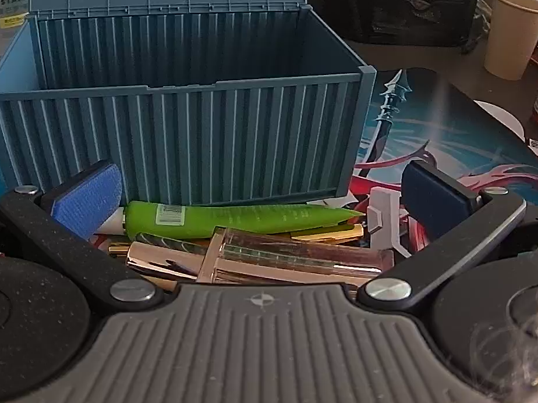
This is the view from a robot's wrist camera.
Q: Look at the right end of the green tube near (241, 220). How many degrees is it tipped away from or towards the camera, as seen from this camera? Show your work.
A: Ends: right (359, 212); left (123, 220)
Axis, left to right (right, down, forward): x=0.98, y=-0.04, z=0.18
Result: away by 7 degrees
